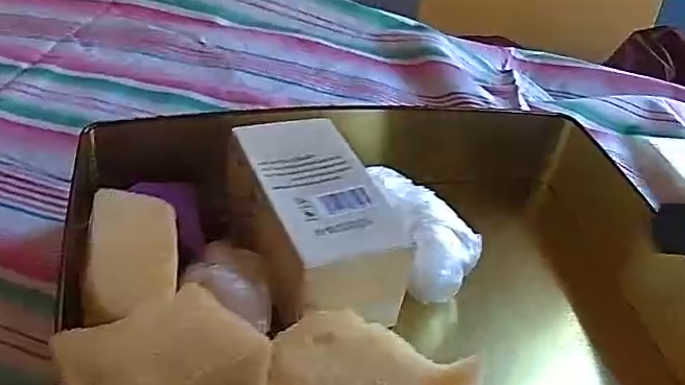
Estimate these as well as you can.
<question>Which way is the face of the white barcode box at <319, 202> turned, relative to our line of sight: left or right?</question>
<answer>Right</answer>
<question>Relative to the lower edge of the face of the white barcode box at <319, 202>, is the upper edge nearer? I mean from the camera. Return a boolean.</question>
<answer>False</answer>
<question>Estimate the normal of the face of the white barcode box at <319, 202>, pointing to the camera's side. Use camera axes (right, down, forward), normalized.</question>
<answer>(0.13, -0.77, -0.62)</answer>
